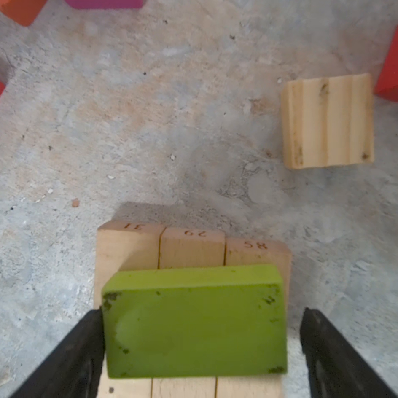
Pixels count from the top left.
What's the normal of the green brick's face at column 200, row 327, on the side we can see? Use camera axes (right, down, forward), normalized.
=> x=-0.07, y=0.16, z=-0.99
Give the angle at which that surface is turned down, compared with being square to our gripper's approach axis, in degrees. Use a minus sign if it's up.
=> -24
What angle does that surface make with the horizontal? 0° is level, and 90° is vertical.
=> 0 deg
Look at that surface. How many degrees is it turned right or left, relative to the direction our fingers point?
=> Left by 4 deg
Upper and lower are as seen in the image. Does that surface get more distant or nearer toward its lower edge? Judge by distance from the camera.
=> More distant
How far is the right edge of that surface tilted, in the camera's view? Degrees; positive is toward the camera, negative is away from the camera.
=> 4
